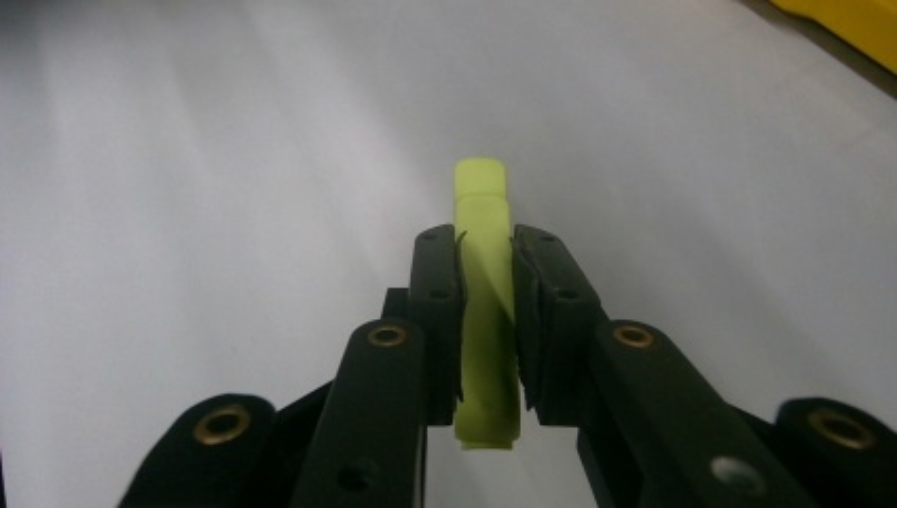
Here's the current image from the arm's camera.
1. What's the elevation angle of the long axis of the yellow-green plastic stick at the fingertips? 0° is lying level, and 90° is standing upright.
6 degrees
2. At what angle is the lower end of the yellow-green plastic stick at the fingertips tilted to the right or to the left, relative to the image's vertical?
3 degrees right
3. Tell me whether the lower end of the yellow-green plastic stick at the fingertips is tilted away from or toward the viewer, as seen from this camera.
Toward
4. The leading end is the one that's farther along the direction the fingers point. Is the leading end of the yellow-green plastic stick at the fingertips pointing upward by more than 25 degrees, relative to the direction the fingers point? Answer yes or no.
Yes
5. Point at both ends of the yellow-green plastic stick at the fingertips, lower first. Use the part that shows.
(x=495, y=447) and (x=481, y=158)
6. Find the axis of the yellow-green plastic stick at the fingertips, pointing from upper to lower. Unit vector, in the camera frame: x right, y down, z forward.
x=0.00, y=0.86, z=-0.51
